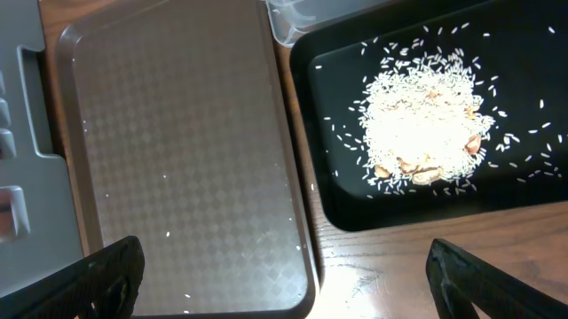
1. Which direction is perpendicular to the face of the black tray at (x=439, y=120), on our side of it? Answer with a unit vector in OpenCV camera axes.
(-0.27, 0.04, -0.96)
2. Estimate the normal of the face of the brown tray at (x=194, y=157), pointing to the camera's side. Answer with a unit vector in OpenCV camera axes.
(-0.27, 0.04, -0.96)
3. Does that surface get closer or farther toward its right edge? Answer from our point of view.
closer
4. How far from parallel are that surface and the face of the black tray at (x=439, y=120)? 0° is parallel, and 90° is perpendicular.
0°
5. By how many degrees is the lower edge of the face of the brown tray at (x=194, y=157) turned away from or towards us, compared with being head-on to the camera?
2° away from us
